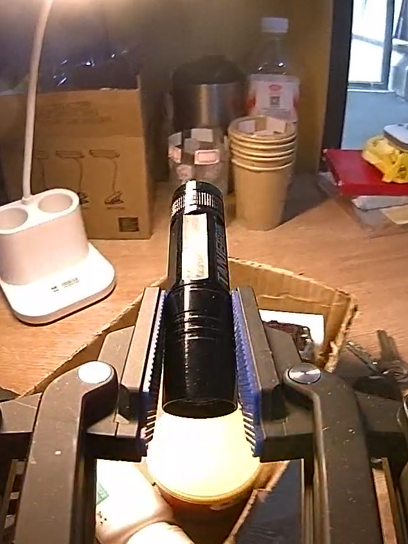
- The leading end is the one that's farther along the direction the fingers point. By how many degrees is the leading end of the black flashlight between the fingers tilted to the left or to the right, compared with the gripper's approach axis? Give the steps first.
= Ends: upper (197, 180); lower (194, 417)
Axis, lower to upper (right, down, forward): x=0.00, y=-0.81, z=0.59
Fingers: x=-0.02, y=-0.44, z=0.90
Result: 1° right.
